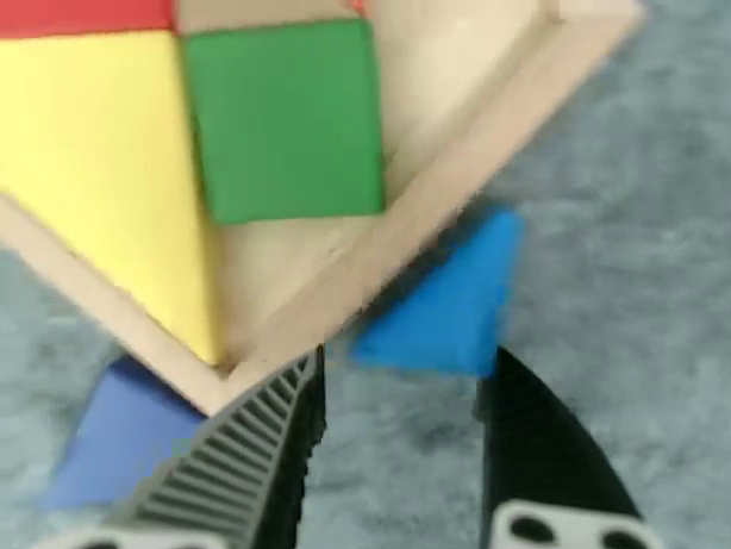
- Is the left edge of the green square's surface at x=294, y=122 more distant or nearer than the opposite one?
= More distant.
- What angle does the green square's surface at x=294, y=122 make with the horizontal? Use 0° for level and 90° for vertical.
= 2°.
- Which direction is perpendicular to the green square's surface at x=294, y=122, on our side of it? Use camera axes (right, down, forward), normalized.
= [-0.13, 0.25, -0.96]
